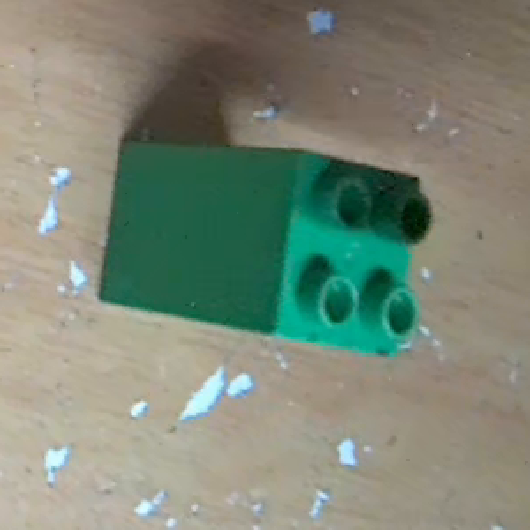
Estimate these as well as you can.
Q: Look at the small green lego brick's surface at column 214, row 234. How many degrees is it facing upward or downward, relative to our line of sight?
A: up by 6°
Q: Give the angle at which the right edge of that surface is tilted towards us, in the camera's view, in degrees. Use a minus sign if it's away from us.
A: 40
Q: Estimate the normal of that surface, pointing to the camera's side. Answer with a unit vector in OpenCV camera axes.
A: x=-0.62, y=-0.06, z=-0.79
